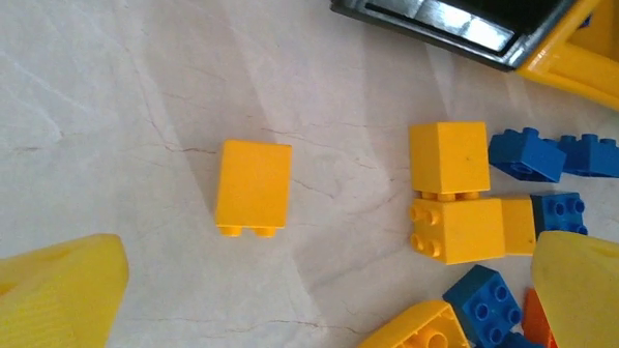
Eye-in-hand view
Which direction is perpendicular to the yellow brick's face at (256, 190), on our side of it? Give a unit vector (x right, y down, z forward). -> (0.26, 0.03, -0.96)
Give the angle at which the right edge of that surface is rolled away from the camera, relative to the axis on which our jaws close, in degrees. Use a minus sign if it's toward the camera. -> 18
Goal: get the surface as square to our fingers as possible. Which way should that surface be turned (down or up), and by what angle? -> Turn it down by 34°.
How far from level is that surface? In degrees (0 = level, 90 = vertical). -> 1°.
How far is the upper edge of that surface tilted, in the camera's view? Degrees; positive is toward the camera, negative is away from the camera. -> 4
